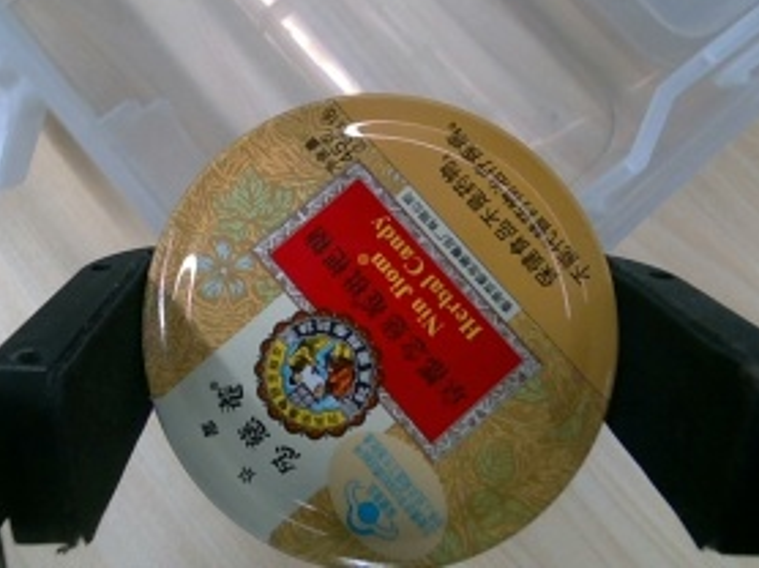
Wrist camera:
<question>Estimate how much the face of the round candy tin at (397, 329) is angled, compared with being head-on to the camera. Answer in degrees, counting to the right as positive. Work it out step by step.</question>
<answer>Normal (right, down, forward): (0.09, 0.03, -1.00)
Result: 7</answer>
